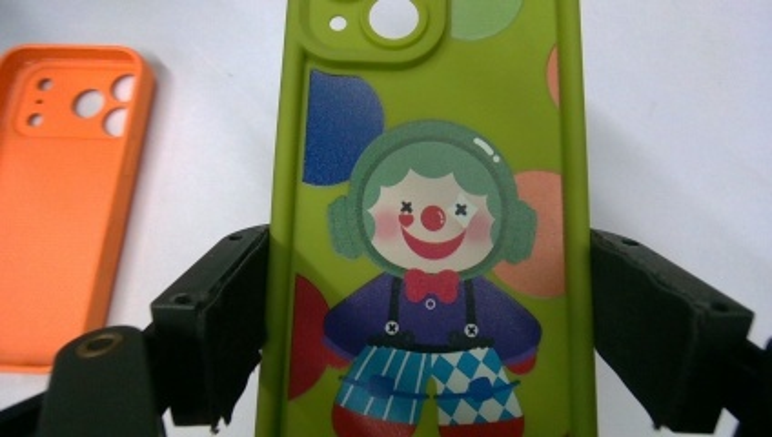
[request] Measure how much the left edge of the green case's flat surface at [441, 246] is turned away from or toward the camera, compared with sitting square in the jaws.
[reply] 1 deg away
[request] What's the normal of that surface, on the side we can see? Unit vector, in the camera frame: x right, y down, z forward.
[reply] x=-0.01, y=-0.15, z=-0.99
